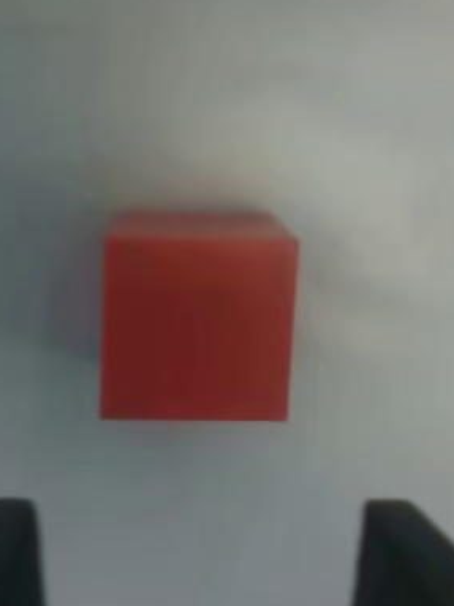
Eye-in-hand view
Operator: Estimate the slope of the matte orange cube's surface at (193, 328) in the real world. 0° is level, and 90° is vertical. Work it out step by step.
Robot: Normal (right, down, forward): x=0.04, y=0.25, z=-0.97
Up: x=0.02, y=0.25, z=-0.97
Result: 1 degree.
